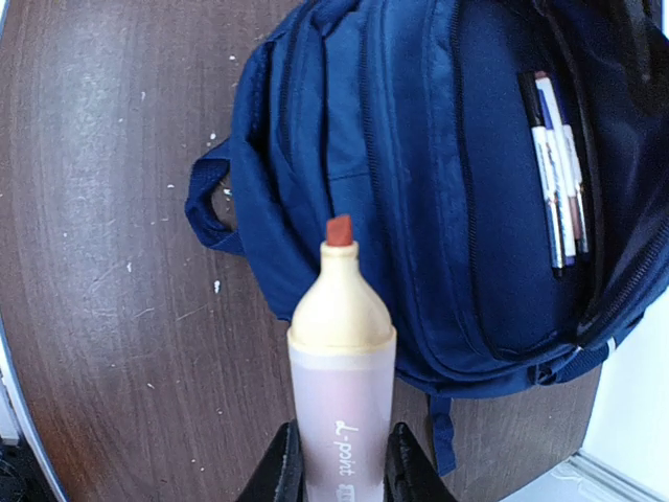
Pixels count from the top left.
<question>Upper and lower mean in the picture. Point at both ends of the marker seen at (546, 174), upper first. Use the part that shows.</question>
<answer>(524, 73) and (557, 276)</answer>
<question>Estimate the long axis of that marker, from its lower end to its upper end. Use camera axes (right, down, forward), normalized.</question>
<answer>[-0.17, -0.98, -0.10]</answer>
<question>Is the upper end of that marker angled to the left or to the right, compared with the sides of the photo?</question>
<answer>left</answer>
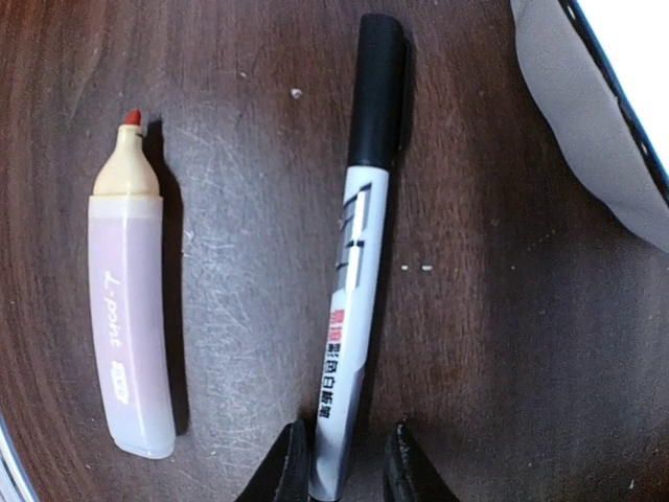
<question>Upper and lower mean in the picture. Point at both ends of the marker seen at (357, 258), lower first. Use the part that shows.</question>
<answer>(323, 501) and (385, 15)</answer>
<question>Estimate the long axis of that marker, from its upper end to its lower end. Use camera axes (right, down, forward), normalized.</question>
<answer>[-0.12, 0.99, 0.07]</answer>
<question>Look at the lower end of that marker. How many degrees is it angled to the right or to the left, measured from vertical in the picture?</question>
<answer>left by 7 degrees</answer>
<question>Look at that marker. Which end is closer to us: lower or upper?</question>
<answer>upper</answer>
